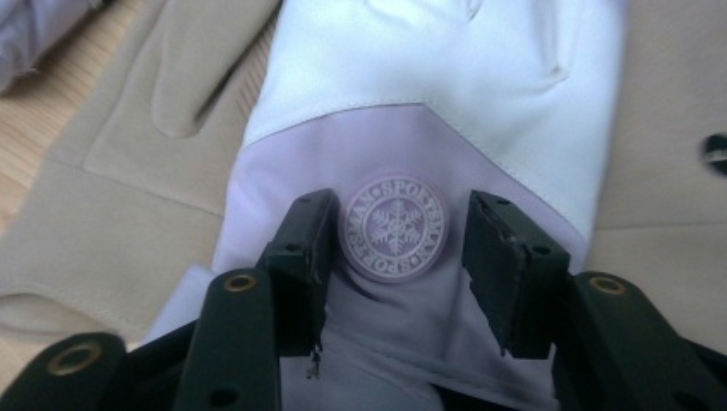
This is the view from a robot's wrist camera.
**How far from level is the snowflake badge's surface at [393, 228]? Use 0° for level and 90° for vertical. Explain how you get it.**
Normal (right, down, forward): [-0.01, -0.07, -1.00]
Up: [-0.14, -0.28, -0.95]
Result: 15 degrees

